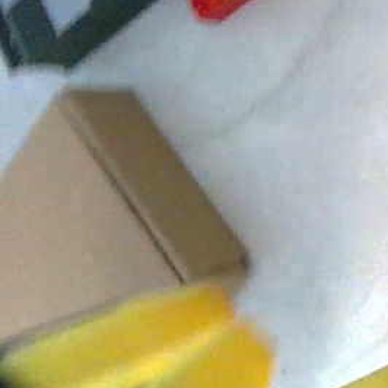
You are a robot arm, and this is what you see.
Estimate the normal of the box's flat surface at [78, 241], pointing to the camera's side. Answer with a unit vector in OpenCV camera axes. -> [-0.71, 0.17, -0.69]
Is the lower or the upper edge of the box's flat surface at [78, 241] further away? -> lower
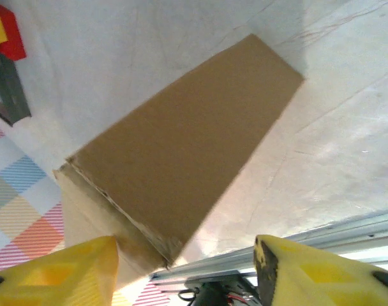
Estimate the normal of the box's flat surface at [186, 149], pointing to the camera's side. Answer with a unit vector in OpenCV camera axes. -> [0.39, -0.48, -0.79]
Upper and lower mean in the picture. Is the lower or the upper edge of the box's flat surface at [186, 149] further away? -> upper
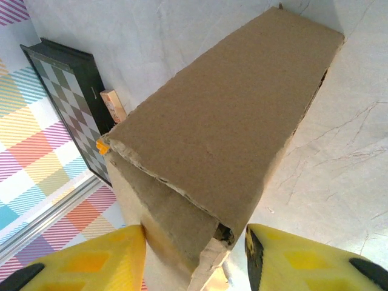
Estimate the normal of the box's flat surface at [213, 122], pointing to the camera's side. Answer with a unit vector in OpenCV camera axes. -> [0.21, -0.55, -0.81]
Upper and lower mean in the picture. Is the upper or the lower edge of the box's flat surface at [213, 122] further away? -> upper
